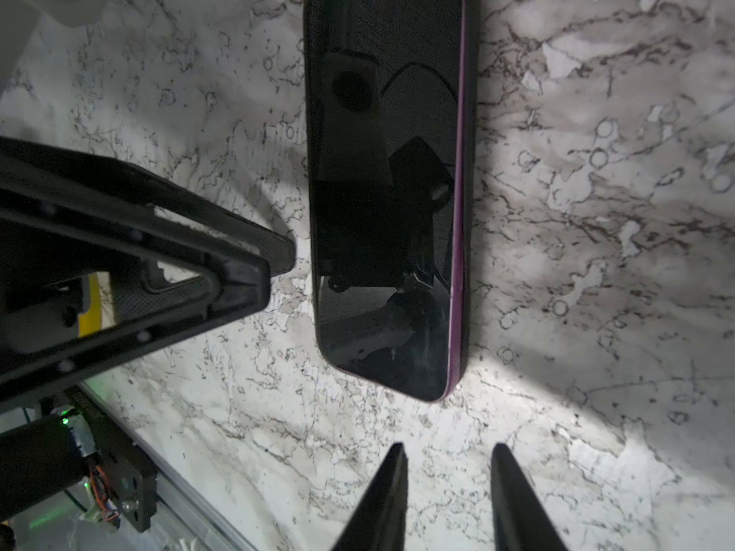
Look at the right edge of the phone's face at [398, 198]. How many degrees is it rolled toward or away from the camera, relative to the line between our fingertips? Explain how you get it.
Normal (right, down, forward): (-0.62, 0.12, -0.78)
Line between the fingertips: (0.97, 0.00, -0.24)
Result: Toward the camera by 25°.
